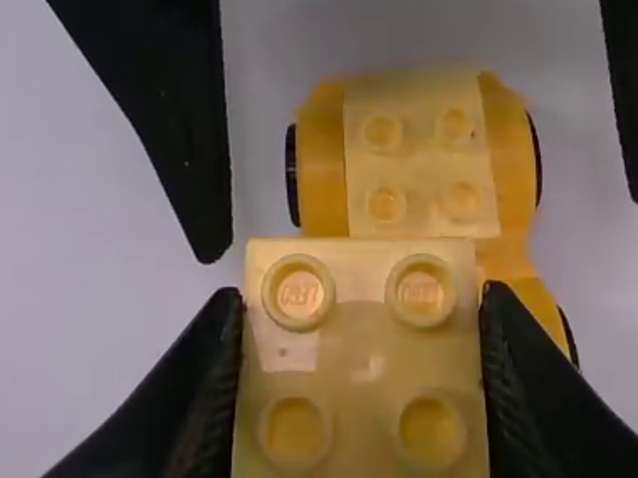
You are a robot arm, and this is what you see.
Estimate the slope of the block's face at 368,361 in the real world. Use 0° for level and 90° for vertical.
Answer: 0 degrees.
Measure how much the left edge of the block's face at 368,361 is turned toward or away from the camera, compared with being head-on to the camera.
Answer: 1 degree away from the camera.
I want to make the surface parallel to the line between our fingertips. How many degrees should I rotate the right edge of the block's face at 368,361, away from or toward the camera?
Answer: 0 degrees.
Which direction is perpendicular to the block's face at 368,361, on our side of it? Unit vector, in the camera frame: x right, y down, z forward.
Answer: [-0.08, -0.20, -0.98]
